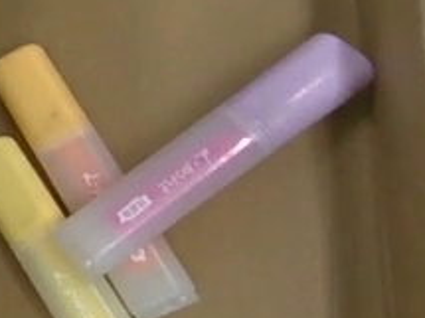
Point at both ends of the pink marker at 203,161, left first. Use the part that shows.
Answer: 73,259 and 354,48
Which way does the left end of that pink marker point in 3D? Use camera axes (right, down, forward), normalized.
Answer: (-0.73, 0.65, -0.24)
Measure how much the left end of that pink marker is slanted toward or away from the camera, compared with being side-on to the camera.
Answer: toward the camera by 14 degrees
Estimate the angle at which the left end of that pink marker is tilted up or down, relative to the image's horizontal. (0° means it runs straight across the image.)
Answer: down by 37 degrees
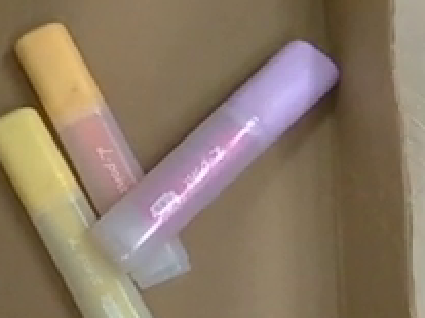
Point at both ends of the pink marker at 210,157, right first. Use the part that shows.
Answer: 324,55 and 105,251
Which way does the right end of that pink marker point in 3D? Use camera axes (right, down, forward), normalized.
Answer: (0.69, -0.68, 0.26)
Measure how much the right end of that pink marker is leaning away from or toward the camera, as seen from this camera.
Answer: away from the camera by 16 degrees
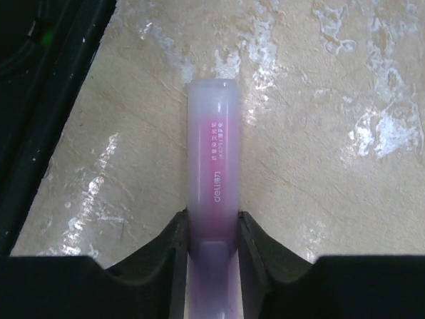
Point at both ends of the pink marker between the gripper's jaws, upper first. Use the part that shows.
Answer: 214,79 and 211,318
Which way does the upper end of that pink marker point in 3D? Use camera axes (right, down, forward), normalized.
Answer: (0.01, -1.00, -0.04)
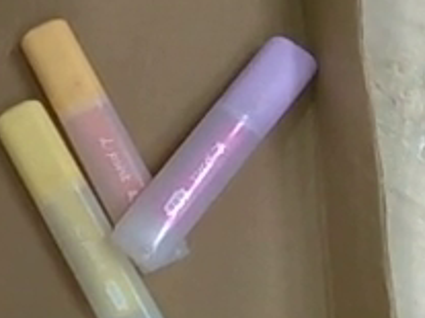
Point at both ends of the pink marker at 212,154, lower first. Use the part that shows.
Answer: 129,258 and 298,46
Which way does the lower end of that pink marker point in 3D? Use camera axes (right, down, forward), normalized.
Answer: (-0.59, 0.77, -0.24)
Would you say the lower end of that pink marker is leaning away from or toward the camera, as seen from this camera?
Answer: toward the camera
